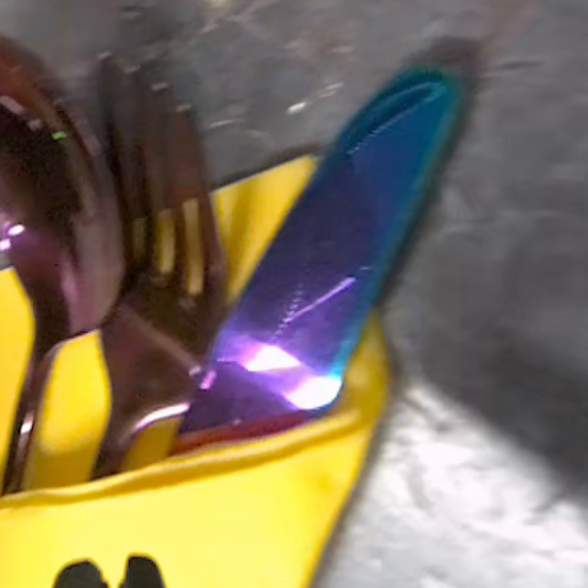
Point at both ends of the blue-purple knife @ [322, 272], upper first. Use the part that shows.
[438, 67] and [206, 476]
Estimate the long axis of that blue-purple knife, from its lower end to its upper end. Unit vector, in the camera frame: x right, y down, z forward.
(0.47, -0.77, -0.43)
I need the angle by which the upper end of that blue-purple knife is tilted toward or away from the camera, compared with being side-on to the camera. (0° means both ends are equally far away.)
25 degrees toward.
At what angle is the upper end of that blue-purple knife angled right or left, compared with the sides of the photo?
30 degrees right.
